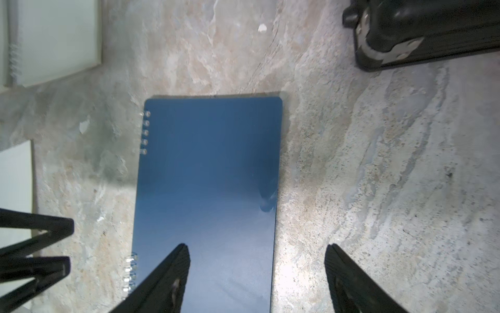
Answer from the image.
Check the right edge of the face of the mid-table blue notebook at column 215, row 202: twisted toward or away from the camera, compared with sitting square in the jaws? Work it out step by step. Normal (right, down, forward): [-0.24, -0.03, -0.97]
Line between the fingertips: [1.00, 0.01, -0.02]
Result: Toward
